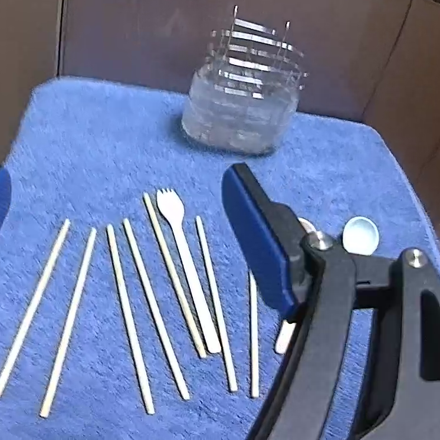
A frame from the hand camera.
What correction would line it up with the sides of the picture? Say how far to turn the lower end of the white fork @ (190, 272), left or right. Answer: Turn it left by 17 degrees.
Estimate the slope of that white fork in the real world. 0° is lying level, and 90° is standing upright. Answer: 0 degrees.
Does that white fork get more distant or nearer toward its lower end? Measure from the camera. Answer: Nearer.
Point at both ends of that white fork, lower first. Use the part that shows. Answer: (215, 353) and (165, 188)
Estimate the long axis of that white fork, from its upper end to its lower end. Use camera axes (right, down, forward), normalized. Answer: (0.33, 0.79, -0.51)
